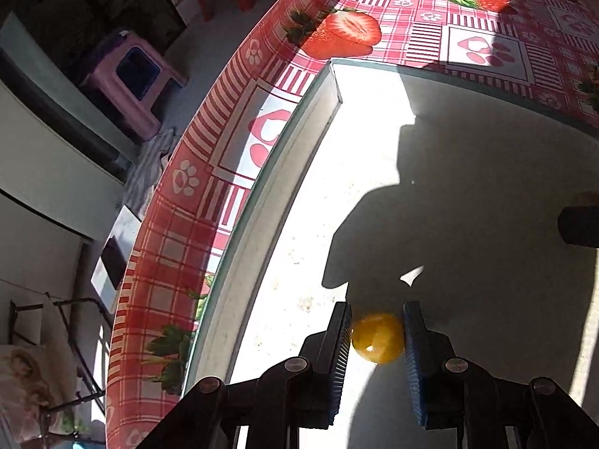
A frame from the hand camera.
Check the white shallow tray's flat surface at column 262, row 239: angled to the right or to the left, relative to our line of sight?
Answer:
right
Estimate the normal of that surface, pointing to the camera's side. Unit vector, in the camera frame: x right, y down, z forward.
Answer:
[0.88, 0.27, -0.40]
